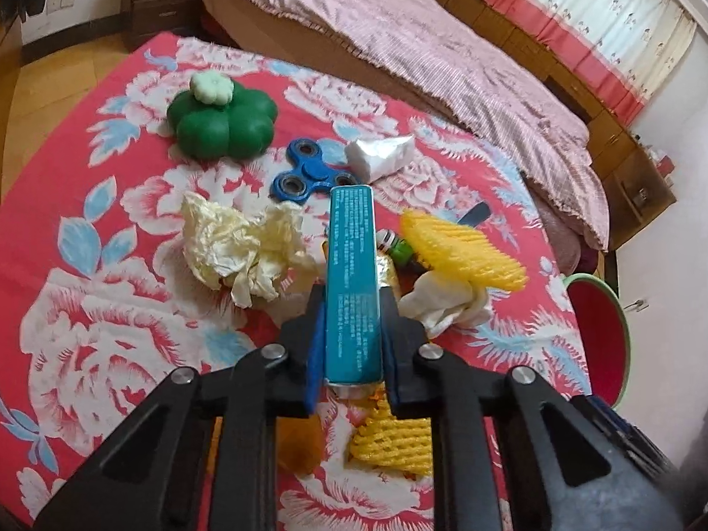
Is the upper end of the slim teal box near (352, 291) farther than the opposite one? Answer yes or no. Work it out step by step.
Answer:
Ends: upper (353, 185); lower (351, 397)
Axis, lower to upper (right, down, forward): [0.01, -0.89, 0.45]
Result: yes
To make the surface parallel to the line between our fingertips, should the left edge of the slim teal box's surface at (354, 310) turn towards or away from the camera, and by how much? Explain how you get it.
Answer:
Normal (right, down, forward): [-0.01, -0.45, -0.89]
Line between the fingertips: [1.00, 0.00, 0.01]
Result: turn it 1 degree towards the camera
